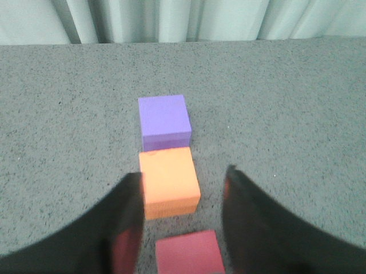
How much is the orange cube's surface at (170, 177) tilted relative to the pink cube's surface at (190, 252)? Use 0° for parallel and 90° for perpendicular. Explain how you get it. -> Normal (right, down, forward): x=0.07, y=-0.53, z=-0.84
Other normal: x=0.08, y=-0.54, z=-0.84
Result: 1 degree
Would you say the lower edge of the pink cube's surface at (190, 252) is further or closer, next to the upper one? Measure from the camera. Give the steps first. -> Normal (right, down, forward): x=0.08, y=-0.54, z=-0.84
Result: closer
